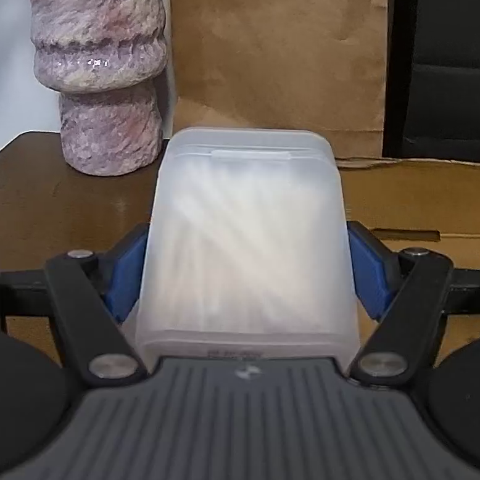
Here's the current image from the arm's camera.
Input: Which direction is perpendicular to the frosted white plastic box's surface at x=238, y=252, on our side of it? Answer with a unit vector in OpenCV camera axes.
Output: [0.01, -0.63, -0.78]
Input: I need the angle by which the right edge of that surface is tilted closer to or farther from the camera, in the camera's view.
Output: Farther by 1 deg.
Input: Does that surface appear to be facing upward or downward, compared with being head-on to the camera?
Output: Up.
